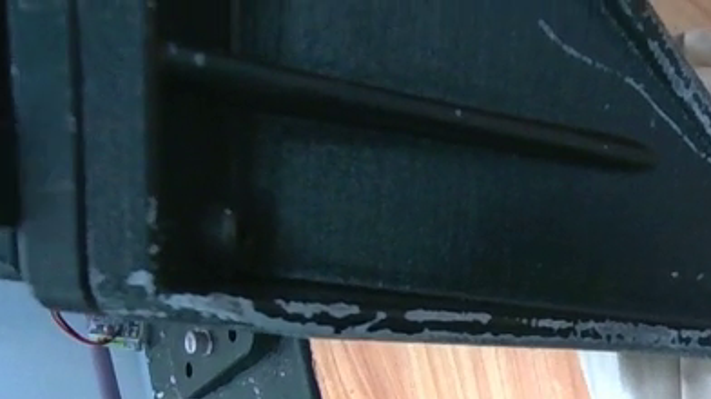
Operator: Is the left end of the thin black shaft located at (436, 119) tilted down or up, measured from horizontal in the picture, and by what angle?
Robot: Up by 10°.
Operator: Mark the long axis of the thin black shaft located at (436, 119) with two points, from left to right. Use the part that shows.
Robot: (164, 69) and (655, 159)
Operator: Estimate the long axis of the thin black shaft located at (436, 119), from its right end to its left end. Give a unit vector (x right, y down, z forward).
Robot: [-1.00, -0.09, 0.05]
